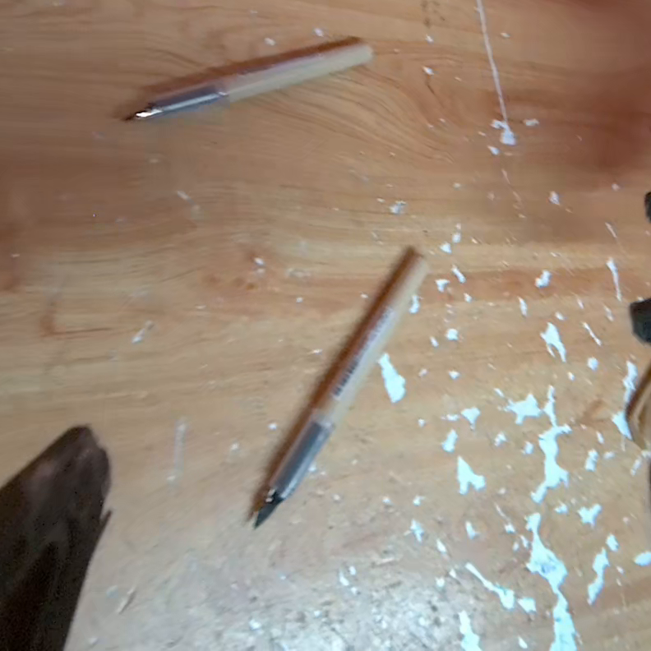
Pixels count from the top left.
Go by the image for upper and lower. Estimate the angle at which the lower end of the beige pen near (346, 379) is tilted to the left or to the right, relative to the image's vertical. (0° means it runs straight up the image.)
31° left
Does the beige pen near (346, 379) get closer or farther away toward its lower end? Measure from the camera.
closer
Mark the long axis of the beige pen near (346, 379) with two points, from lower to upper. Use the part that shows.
(257, 526) and (421, 254)
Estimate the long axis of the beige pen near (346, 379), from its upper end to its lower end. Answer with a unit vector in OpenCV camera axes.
x=-0.57, y=0.78, z=-0.25
